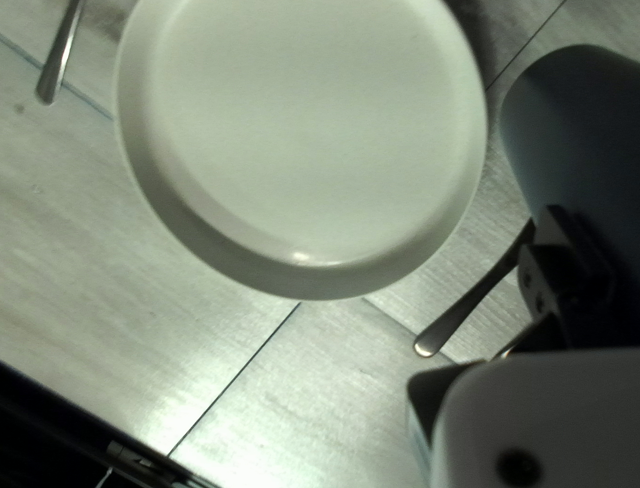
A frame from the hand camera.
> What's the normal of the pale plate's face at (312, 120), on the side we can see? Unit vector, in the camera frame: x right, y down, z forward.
x=-0.21, y=0.47, z=-0.86
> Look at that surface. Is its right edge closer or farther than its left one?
closer
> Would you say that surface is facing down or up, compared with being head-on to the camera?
down
